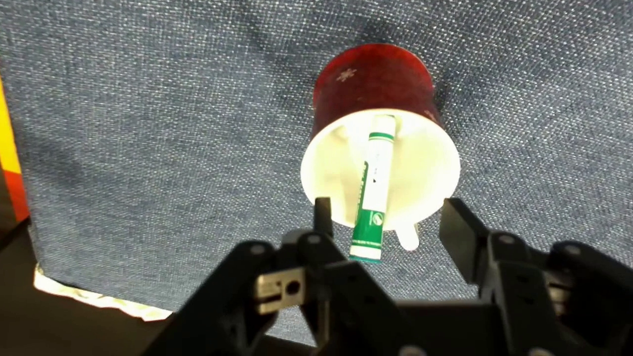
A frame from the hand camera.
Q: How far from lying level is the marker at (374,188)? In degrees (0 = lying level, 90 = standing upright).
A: 41°
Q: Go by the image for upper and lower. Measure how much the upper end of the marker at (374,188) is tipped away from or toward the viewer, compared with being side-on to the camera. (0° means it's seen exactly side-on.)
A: 0°
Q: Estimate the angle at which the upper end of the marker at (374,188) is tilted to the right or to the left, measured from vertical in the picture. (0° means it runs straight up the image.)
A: 10° to the right
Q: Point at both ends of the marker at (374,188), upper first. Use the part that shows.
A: (386,115) and (361,260)
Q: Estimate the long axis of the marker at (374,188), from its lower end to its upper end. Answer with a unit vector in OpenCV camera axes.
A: (0.17, -0.99, 0.00)
